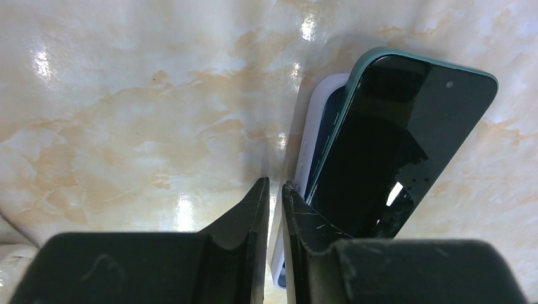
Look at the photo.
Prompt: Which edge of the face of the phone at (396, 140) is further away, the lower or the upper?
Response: Lower

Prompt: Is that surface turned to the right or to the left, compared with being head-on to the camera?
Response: Right

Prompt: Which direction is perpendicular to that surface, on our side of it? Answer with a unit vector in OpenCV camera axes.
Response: [0.12, 0.54, -0.83]

